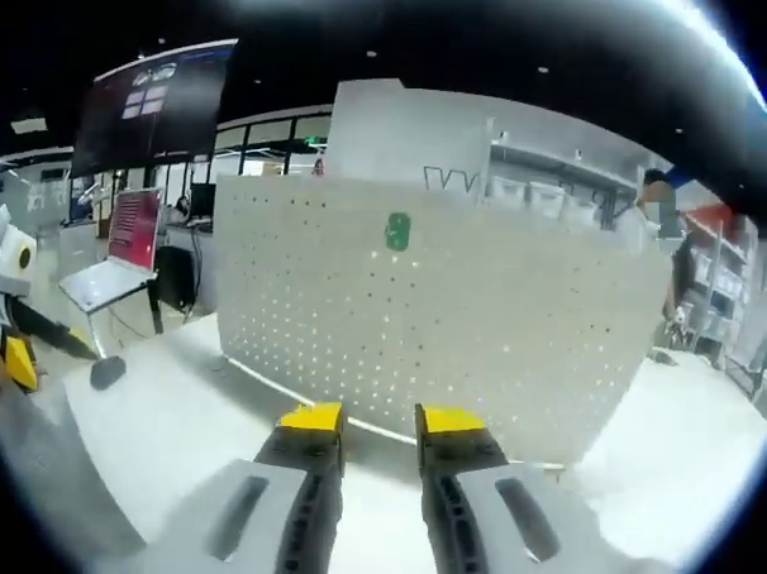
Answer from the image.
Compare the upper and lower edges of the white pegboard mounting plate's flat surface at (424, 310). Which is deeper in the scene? Lower.
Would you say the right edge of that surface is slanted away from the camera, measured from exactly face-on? No.
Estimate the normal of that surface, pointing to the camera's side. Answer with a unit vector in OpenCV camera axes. (-0.33, 0.24, -0.91)
